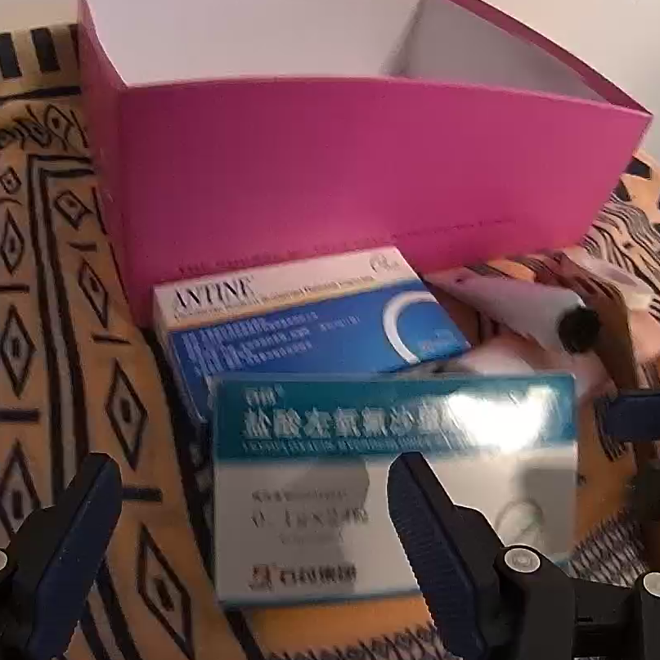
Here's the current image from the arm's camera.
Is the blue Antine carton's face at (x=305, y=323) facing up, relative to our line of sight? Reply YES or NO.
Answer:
YES
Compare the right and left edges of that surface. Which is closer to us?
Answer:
The left edge
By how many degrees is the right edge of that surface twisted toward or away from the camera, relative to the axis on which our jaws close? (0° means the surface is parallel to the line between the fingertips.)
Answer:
Away from the camera by 5 deg
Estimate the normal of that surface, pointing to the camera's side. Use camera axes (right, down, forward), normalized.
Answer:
(0.21, -0.64, -0.74)
